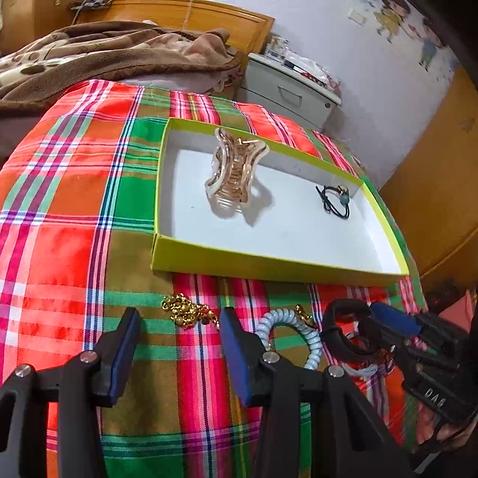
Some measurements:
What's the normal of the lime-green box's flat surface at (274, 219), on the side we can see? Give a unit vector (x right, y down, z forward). (0.40, -0.56, -0.73)
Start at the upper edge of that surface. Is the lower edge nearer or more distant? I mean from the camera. nearer
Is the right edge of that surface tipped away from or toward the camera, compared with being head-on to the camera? away
